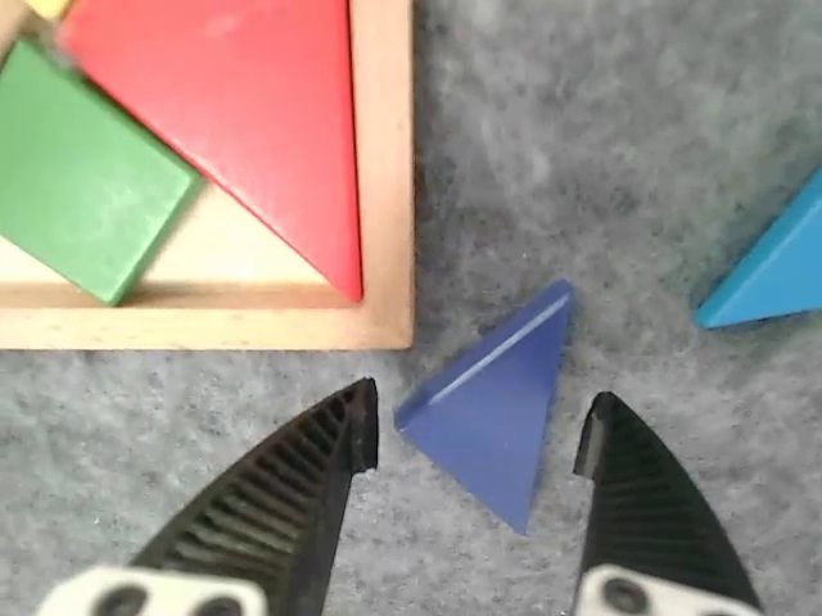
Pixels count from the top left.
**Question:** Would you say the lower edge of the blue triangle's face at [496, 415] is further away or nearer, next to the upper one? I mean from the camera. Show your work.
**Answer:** Normal (right, down, forward): (0.02, 0.48, -0.88)
Result: Further away.

